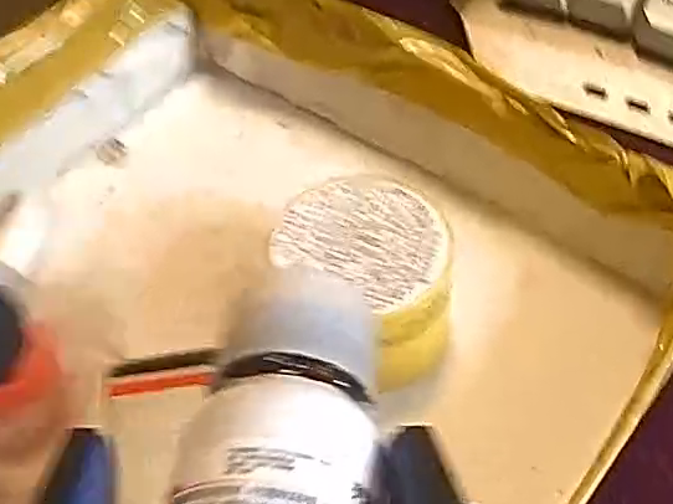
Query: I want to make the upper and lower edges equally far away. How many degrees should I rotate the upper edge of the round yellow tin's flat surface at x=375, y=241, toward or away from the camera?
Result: turn it 38 degrees toward the camera
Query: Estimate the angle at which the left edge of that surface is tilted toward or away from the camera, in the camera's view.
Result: 6 degrees away
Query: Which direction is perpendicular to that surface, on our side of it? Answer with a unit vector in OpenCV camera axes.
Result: [-0.12, -0.60, -0.79]
